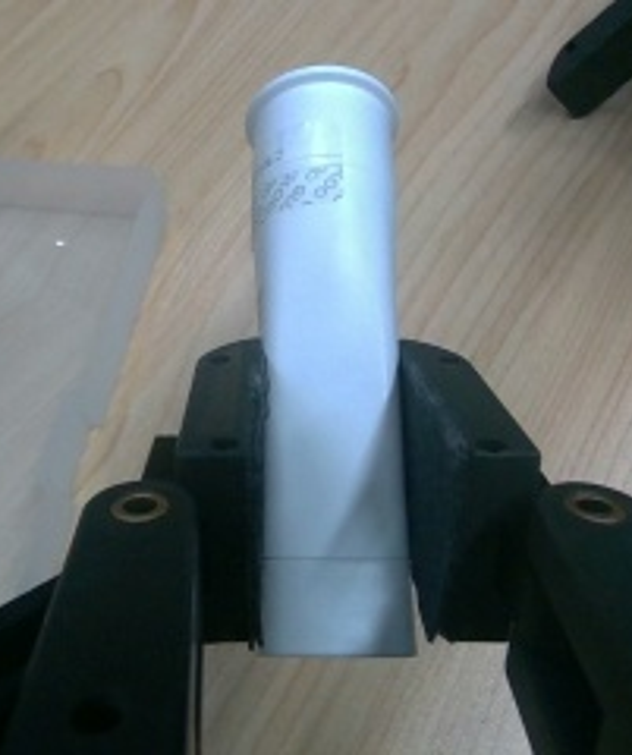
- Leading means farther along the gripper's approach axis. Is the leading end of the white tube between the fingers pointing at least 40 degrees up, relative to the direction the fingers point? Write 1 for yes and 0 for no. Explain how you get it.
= Ends: upper [319, 66]; lower [342, 656]
Axis, lower to upper (right, down, forward): x=-0.03, y=-0.97, z=0.24
Fingers: x=-0.07, y=-0.30, z=0.95
Result: 1
